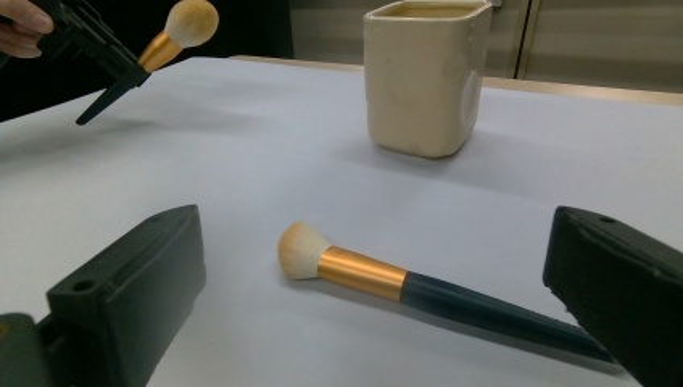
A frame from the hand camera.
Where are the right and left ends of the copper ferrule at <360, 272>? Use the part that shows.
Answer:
<403, 285> and <319, 259>
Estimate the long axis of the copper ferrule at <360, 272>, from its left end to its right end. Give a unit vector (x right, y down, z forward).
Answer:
[0.91, 0.21, -0.35]
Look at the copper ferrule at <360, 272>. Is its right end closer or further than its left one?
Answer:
Closer
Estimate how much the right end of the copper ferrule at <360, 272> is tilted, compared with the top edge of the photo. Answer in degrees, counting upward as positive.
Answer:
-17
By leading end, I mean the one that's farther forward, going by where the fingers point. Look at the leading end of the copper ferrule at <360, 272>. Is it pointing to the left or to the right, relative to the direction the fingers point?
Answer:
Left
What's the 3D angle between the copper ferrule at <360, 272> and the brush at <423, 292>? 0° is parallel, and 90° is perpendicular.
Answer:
0°
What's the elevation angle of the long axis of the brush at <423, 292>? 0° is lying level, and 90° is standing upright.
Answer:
3°
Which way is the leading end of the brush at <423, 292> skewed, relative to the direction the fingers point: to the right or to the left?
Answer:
Left
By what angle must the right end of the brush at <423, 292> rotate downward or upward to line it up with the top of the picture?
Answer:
Turn it up by 18°
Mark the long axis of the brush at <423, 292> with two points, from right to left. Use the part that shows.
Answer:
<614, 352> and <277, 246>
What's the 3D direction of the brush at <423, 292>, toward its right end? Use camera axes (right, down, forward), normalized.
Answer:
[0.91, 0.22, -0.35]
